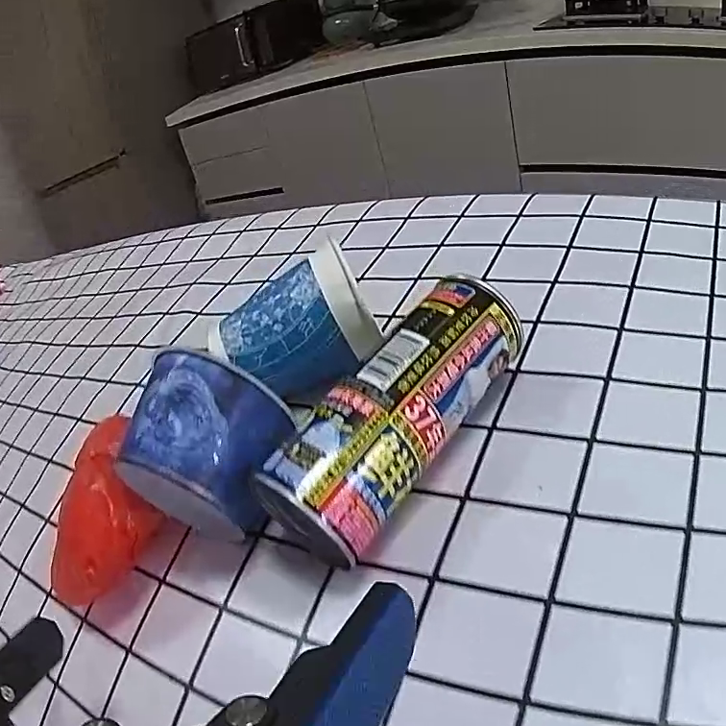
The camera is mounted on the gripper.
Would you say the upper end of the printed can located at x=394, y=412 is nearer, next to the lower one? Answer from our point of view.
no

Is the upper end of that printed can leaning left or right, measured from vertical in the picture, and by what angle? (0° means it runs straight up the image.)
39 degrees right

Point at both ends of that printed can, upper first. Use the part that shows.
x=497, y=292 and x=298, y=537

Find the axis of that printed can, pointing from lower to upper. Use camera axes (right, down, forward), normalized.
[0.62, -0.65, 0.44]

